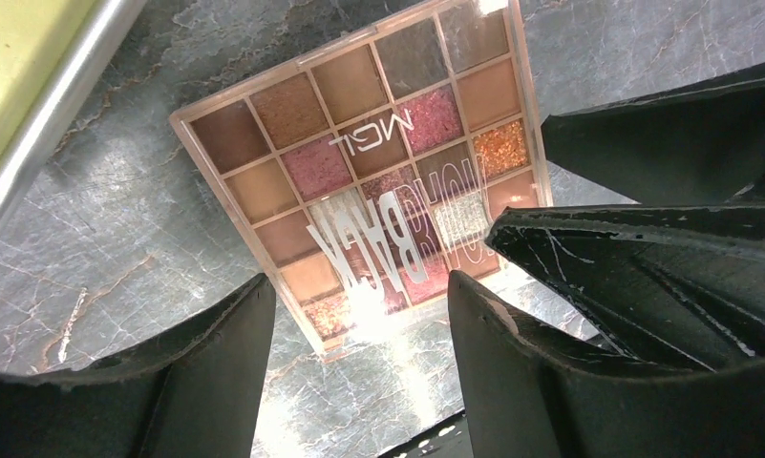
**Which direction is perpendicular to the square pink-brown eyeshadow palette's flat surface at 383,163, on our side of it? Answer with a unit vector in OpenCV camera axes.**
[0.16, 0.41, -0.90]

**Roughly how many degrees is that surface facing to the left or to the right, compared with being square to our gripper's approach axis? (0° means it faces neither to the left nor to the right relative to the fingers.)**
8° right

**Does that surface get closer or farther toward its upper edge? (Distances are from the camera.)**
closer

